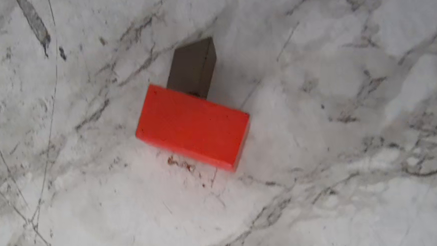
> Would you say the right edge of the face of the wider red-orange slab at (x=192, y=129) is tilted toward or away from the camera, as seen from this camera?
toward
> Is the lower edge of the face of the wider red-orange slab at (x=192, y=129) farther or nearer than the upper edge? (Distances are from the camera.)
nearer
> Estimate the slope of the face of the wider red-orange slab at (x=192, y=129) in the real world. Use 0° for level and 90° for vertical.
1°
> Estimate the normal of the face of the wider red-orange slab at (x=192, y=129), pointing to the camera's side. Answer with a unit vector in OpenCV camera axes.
(-0.11, -0.20, -0.97)
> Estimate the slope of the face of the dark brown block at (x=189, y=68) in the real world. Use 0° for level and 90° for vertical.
44°
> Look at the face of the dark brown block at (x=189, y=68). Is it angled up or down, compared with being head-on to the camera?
up
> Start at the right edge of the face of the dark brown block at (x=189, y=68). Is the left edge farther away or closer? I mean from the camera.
farther away
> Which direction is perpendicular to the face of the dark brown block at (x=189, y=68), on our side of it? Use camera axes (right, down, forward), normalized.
(-0.75, -0.31, -0.59)
